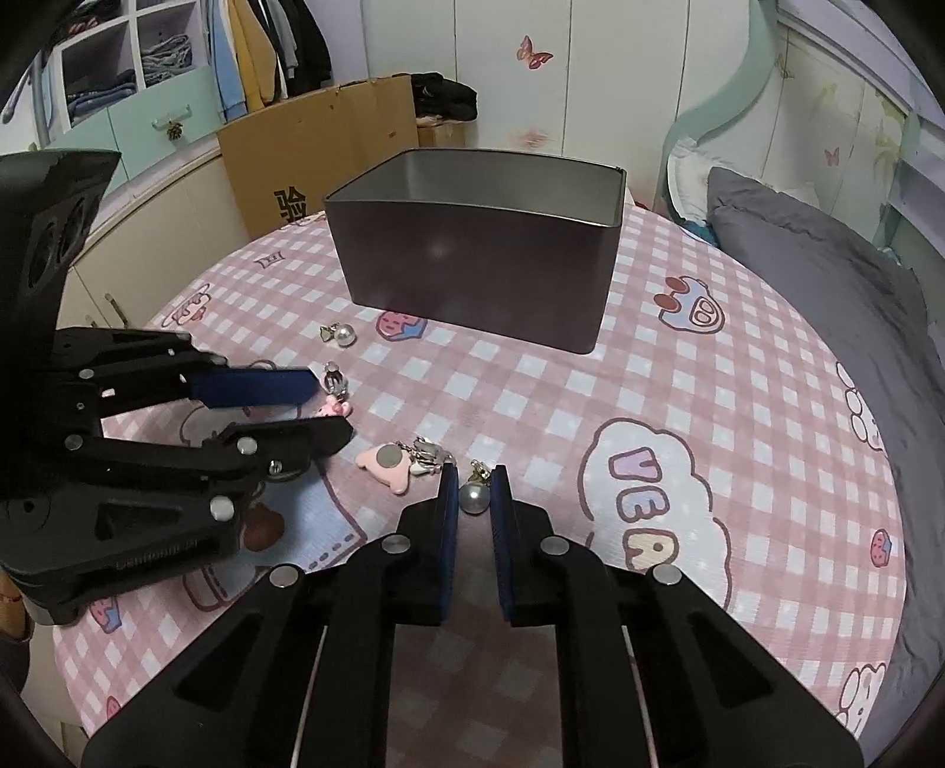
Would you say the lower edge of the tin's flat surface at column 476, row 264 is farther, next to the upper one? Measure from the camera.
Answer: yes
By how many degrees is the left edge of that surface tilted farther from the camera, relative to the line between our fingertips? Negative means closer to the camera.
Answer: 21
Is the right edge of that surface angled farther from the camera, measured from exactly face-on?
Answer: no
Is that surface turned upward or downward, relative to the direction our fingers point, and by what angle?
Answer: 37 degrees down
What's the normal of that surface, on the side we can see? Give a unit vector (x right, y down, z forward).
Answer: [-0.36, 0.73, -0.58]
